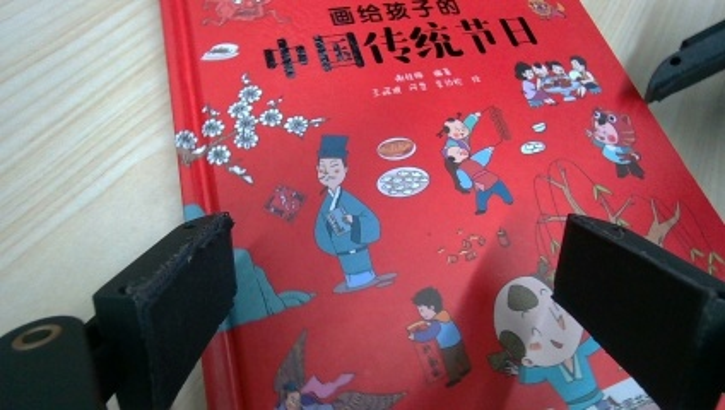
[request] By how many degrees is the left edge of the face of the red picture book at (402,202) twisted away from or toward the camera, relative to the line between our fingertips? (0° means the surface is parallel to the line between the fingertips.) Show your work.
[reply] Normal (right, down, forward): [0.11, -0.36, -0.92]
Line between the fingertips: [1.00, 0.00, 0.00]
Result: 6° toward.
